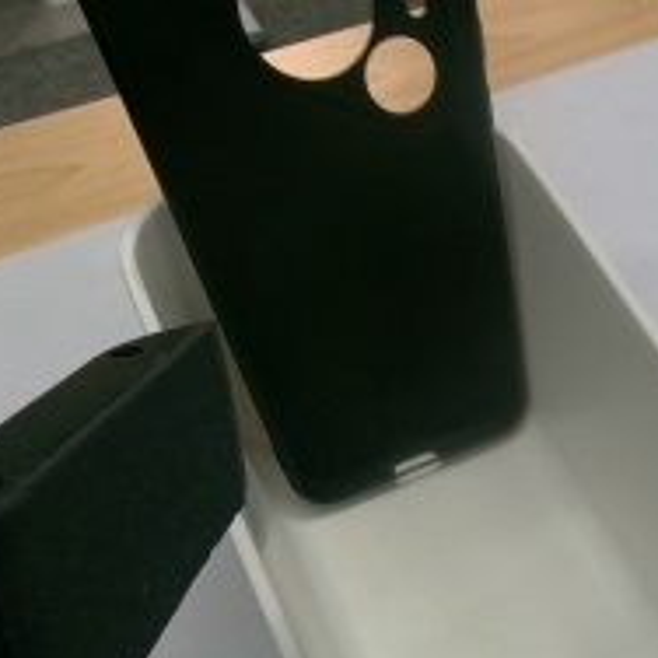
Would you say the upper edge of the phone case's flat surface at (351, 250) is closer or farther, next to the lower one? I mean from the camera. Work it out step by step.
Normal (right, down, forward): [0.22, 0.45, -0.87]
Result: closer

